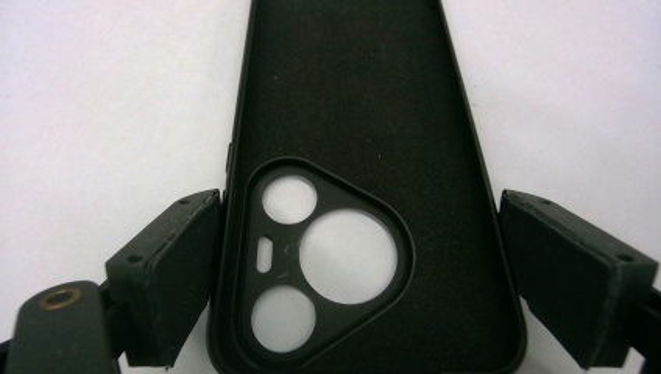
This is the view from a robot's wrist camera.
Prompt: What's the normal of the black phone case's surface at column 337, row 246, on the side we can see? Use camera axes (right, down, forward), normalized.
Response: (0.01, -0.40, -0.91)

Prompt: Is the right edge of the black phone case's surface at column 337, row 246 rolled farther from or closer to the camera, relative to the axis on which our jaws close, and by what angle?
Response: 0°

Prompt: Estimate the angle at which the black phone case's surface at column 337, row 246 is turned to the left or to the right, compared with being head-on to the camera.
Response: 2° to the right

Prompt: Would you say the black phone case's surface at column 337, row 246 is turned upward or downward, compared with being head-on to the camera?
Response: upward

